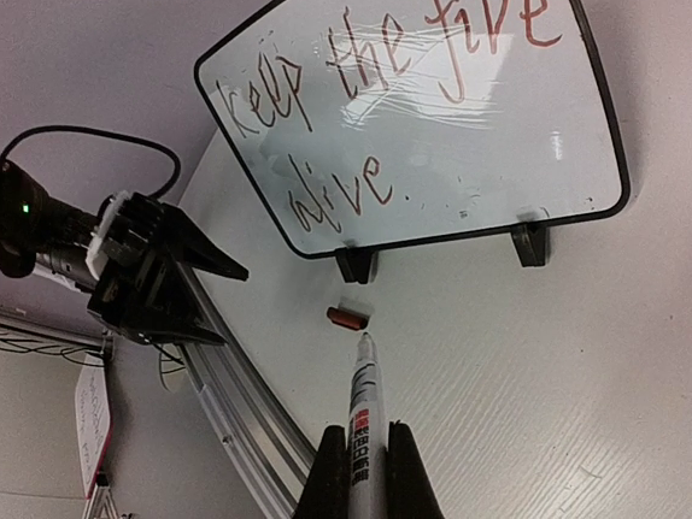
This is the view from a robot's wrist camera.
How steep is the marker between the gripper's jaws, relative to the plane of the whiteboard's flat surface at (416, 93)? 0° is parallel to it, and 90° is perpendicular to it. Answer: 46°.
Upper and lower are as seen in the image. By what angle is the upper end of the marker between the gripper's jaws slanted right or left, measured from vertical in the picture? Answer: 0°.
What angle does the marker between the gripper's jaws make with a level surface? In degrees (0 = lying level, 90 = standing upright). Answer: 45°.
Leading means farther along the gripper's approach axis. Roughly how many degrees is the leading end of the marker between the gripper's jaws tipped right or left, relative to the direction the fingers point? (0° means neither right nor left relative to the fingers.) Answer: 1° left.
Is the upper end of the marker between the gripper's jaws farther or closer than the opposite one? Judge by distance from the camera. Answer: Farther.
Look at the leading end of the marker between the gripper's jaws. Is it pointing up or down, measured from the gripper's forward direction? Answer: Down.
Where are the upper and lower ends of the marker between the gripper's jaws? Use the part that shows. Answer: (367, 334) and (368, 518)
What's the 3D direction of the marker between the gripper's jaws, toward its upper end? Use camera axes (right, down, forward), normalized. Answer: x=0.05, y=-0.14, z=0.99
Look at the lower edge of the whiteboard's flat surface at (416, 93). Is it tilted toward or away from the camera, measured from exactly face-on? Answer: Away from the camera.
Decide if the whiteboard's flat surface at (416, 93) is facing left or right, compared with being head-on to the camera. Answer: Left.
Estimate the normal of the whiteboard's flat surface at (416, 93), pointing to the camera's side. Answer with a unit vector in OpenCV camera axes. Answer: x=-0.45, y=0.65, z=-0.61
